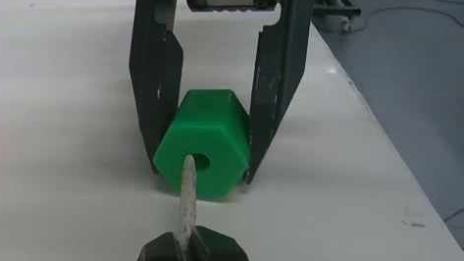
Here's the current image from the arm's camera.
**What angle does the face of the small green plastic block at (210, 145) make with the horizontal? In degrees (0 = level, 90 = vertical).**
84 deg

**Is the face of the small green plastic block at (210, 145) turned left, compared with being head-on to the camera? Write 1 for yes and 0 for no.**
1

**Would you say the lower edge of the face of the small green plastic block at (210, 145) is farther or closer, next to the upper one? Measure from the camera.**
farther

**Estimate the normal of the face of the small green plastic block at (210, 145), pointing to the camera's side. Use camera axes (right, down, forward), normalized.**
x=-0.12, y=0.46, z=-0.88

